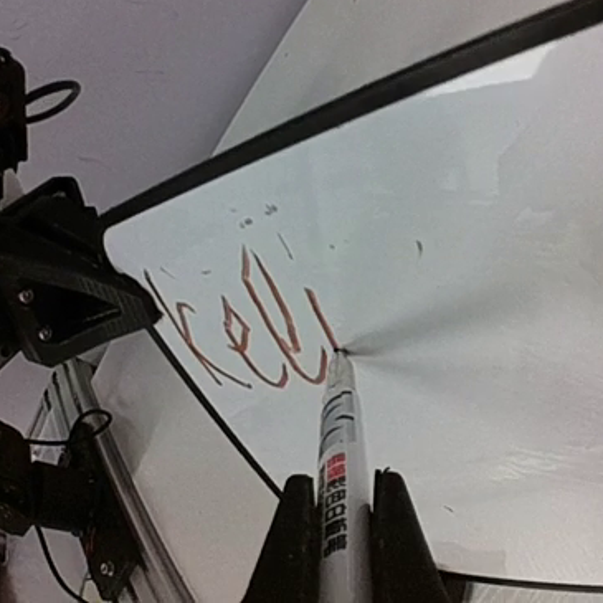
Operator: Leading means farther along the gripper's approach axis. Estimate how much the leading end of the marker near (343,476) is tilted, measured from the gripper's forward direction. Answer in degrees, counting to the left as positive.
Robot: 2
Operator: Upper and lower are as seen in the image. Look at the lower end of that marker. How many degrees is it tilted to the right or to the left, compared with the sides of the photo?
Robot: 2° to the right
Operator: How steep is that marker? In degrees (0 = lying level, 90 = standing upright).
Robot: 36°
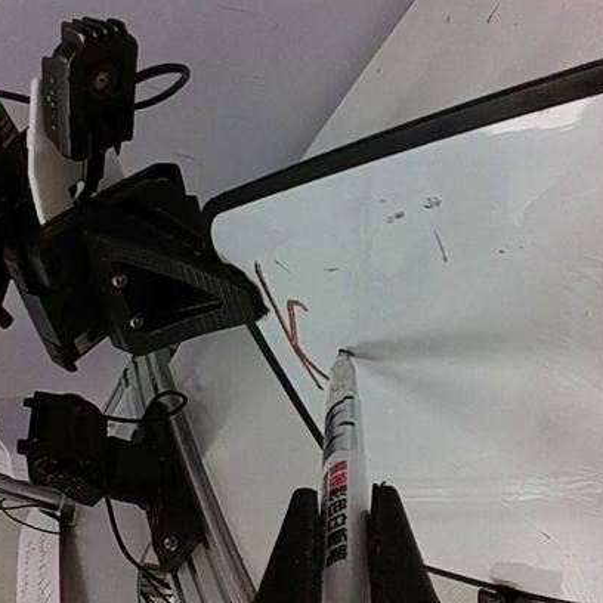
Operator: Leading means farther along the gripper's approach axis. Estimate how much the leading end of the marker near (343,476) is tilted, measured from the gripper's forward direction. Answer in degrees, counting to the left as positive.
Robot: 1
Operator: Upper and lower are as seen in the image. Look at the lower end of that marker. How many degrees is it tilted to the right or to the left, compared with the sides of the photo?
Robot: 0°
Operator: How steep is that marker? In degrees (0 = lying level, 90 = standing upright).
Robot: 27°
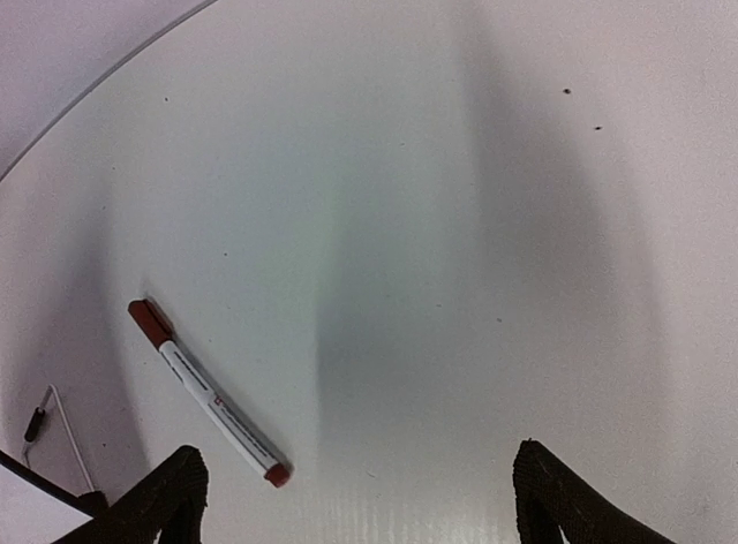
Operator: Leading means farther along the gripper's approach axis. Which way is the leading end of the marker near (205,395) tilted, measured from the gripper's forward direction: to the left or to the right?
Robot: to the left
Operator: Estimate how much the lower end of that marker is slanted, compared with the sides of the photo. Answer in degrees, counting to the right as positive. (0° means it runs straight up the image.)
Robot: 39
